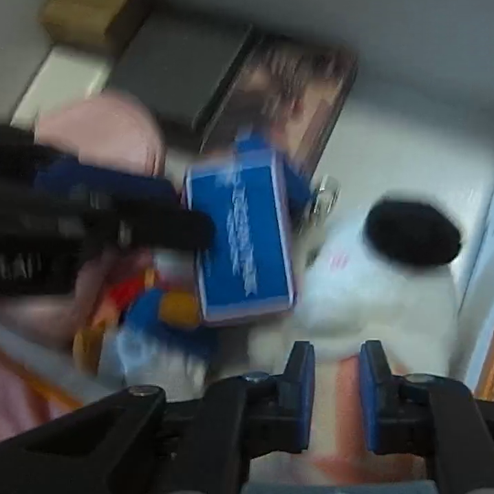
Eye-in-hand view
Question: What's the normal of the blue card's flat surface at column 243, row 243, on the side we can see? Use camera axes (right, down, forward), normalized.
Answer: x=-0.16, y=-0.15, z=-0.98

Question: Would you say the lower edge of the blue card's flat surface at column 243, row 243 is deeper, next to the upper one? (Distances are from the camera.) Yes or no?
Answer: No.

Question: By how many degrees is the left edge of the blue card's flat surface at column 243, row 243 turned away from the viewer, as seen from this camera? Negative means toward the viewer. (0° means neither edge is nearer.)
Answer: 9

